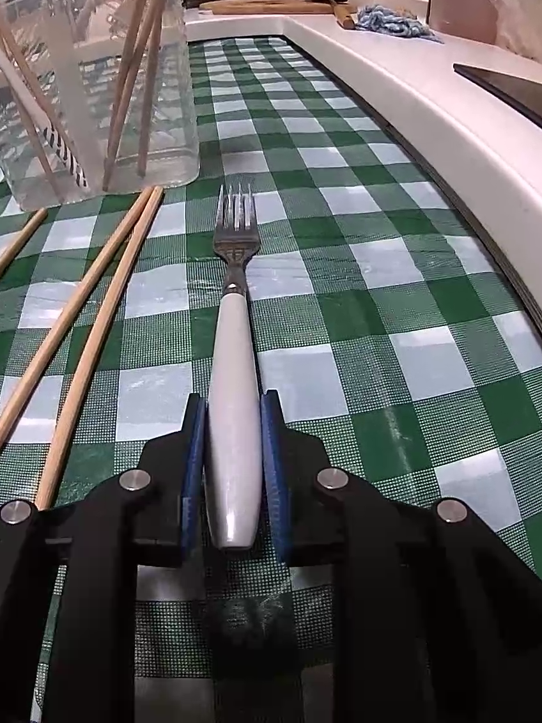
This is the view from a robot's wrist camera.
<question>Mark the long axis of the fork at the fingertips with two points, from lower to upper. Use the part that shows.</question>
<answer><234, 548> and <236, 184></answer>
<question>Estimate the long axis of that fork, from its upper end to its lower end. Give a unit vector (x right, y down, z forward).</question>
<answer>(0.06, 0.73, -0.68)</answer>
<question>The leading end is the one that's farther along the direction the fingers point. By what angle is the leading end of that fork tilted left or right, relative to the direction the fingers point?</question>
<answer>Right by 1 degree</answer>
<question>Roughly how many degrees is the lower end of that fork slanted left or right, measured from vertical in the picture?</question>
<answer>0 degrees</answer>
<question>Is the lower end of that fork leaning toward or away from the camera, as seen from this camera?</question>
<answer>Toward</answer>
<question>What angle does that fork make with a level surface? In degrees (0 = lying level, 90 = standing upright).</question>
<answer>9 degrees</answer>
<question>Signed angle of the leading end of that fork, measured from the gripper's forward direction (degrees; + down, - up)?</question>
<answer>-25</answer>
